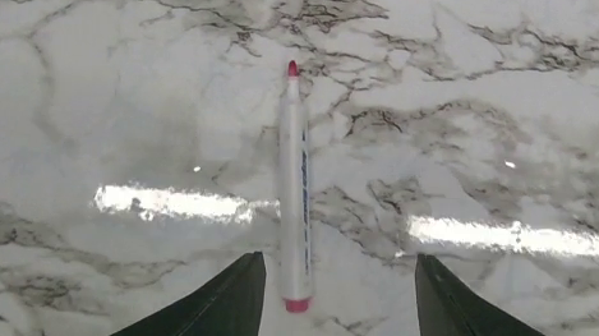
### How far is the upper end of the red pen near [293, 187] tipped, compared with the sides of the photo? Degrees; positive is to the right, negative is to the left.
-2

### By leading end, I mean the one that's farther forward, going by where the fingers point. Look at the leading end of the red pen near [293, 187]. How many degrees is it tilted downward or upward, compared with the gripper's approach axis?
43 deg upward

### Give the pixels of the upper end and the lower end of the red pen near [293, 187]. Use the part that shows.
[289, 60] and [297, 312]

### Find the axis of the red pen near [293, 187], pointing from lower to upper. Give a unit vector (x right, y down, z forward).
x=-0.03, y=-1.00, z=0.01

